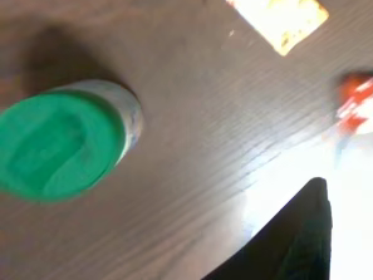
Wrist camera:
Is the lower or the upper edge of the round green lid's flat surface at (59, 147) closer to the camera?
upper
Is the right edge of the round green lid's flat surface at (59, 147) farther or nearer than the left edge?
nearer
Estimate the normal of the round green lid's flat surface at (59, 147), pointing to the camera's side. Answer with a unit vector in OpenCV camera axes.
[-0.11, 0.19, -0.98]
